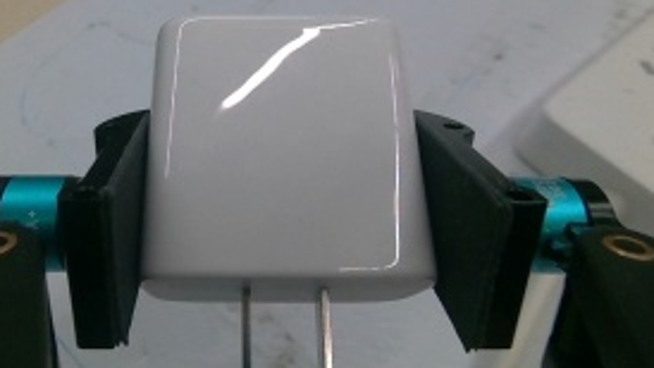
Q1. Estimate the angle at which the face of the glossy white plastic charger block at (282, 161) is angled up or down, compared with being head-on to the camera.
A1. up by 22°

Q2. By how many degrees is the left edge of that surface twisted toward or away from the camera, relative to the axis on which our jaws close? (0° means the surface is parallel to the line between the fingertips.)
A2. 0°

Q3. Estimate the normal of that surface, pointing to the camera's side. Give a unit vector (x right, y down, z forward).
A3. [0.17, -0.33, -0.93]

